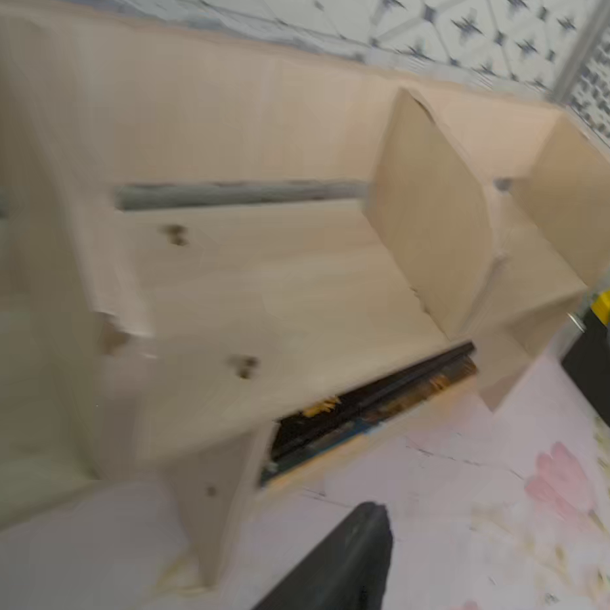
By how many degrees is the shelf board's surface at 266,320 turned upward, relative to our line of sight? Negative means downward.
40
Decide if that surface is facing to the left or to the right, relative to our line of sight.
right
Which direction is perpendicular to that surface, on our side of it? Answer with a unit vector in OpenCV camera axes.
[0.19, -0.65, -0.73]
